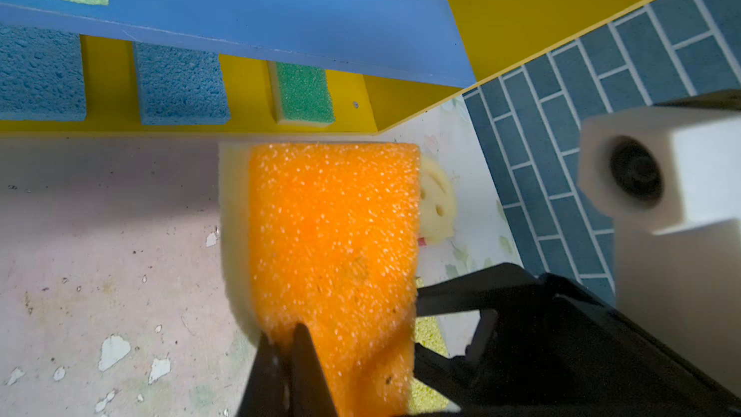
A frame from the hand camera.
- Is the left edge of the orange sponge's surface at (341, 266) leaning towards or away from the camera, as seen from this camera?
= Towards.
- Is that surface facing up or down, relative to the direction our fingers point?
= Up.
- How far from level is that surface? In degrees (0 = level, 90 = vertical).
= 24 deg.
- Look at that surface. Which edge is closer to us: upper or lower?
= Upper.
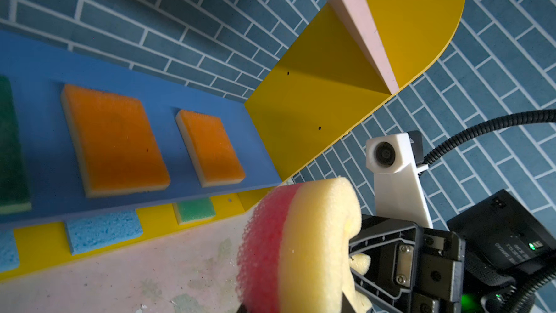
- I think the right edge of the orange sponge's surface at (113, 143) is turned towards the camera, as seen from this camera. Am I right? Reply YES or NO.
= NO
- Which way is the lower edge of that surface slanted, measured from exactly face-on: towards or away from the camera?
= Towards.
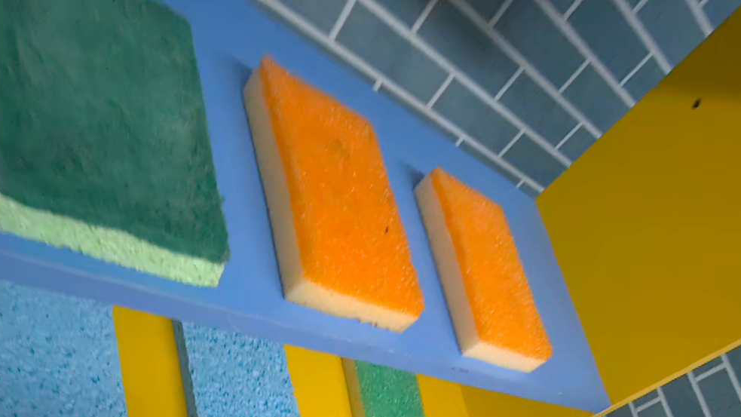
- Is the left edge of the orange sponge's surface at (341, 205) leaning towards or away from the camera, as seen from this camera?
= Towards.
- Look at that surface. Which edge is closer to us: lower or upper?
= Lower.
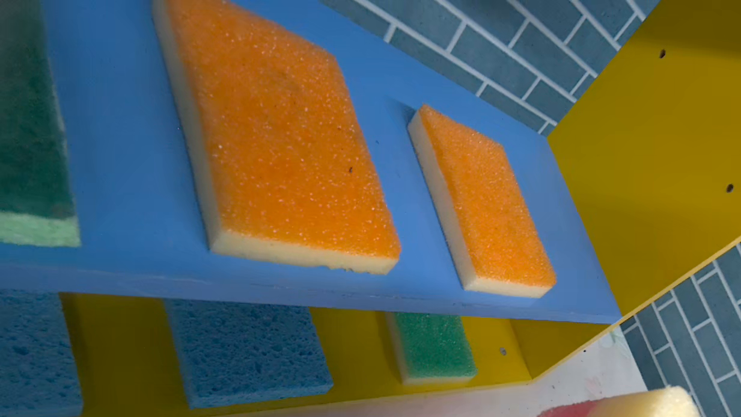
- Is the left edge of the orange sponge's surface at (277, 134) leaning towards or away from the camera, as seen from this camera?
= Towards.
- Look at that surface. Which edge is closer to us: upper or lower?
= Lower.
